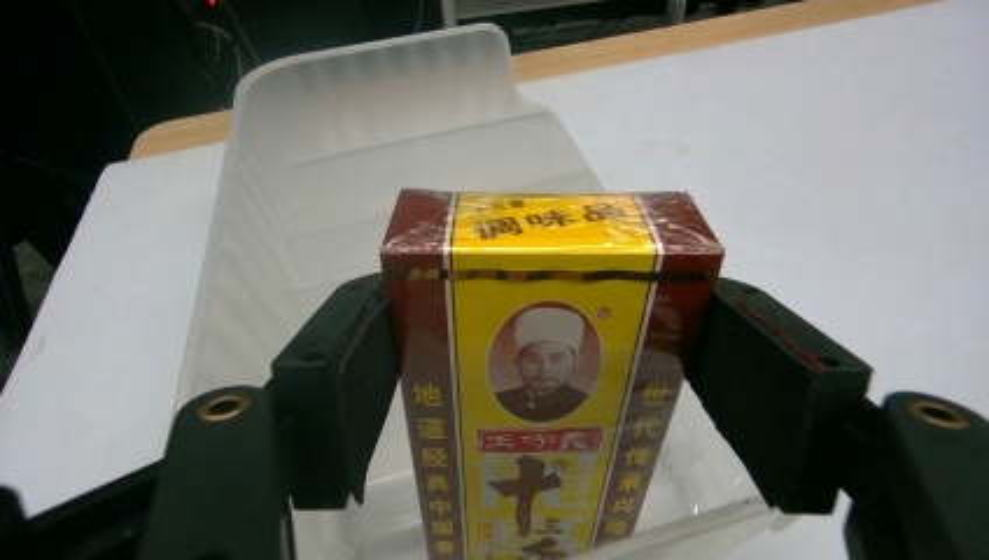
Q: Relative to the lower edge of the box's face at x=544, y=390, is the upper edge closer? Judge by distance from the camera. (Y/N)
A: Y
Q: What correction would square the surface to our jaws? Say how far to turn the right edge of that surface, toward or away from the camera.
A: 0°.
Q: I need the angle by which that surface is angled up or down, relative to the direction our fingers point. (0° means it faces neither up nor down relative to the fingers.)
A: Down by 11°.
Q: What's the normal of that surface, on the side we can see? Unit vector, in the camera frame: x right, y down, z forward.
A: x=0.01, y=0.48, z=-0.88
